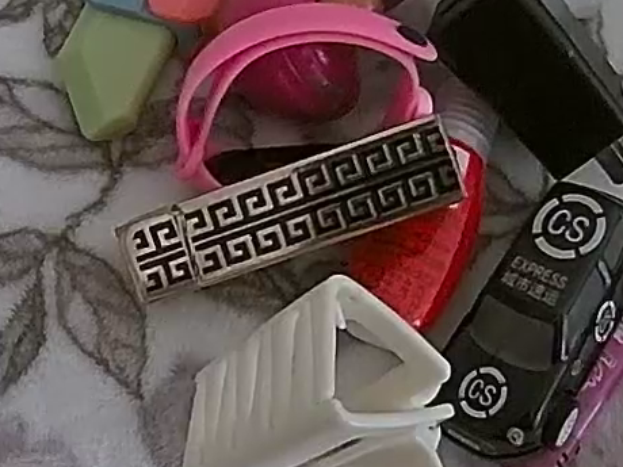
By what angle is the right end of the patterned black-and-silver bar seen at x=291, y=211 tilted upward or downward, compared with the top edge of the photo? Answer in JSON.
{"direction": "up", "degrees": 19}
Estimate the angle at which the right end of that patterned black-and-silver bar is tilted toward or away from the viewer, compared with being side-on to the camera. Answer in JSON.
{"direction": "toward", "degrees": 7}
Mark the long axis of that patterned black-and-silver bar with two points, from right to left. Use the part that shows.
x=453, y=154 and x=127, y=268
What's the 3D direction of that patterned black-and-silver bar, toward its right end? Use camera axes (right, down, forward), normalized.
(0.94, -0.32, -0.11)
